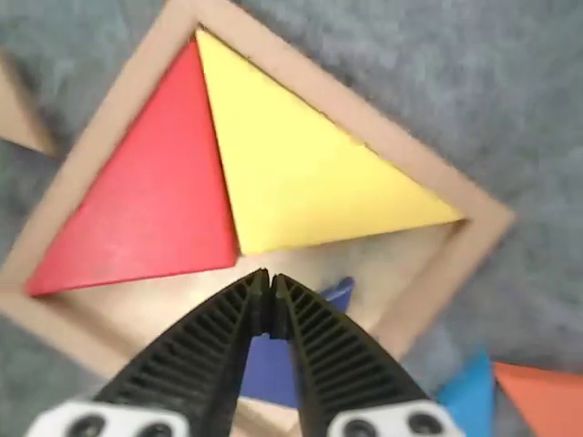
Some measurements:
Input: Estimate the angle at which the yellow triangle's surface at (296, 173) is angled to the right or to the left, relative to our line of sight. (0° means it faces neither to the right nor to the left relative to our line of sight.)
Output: 0°
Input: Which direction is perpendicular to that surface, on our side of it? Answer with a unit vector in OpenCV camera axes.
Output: (-0.01, 0.19, -0.98)
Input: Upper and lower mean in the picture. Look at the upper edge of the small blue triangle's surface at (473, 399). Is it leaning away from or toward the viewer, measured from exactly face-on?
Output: toward the viewer
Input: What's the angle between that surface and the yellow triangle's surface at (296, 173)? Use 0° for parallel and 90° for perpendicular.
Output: 1°
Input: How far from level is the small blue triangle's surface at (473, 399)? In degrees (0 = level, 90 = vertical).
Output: 1°
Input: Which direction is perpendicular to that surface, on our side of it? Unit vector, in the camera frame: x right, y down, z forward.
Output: (-0.03, 0.20, -0.98)
